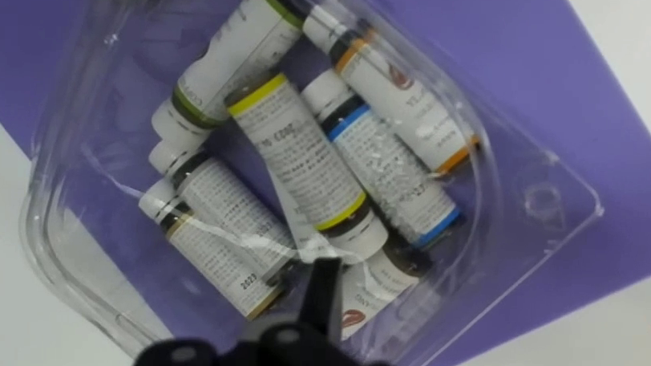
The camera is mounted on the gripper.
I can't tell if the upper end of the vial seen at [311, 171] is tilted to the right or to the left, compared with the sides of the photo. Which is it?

Left.

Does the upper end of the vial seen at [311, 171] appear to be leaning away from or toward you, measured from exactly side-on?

Toward.

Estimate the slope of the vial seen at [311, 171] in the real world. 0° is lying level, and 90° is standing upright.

10°.

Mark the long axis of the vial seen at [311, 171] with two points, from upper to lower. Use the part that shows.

[246, 82] and [372, 255]

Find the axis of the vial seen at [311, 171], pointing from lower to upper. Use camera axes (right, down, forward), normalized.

[-0.57, -0.79, -0.25]

